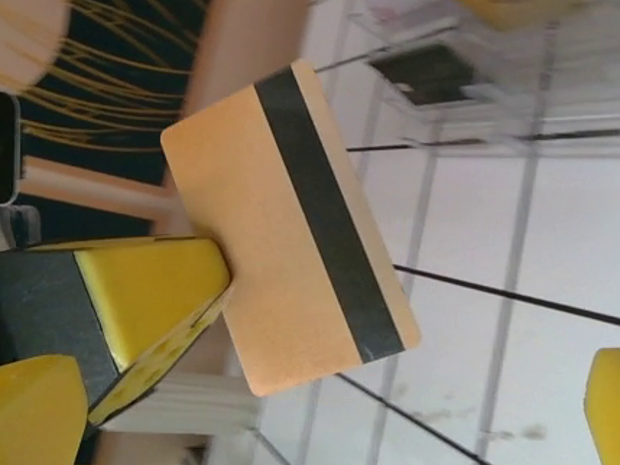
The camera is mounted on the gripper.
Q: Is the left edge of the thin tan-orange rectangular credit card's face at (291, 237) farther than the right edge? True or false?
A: true
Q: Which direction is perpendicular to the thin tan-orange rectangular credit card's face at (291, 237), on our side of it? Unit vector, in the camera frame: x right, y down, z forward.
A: x=-0.32, y=0.09, z=-0.94
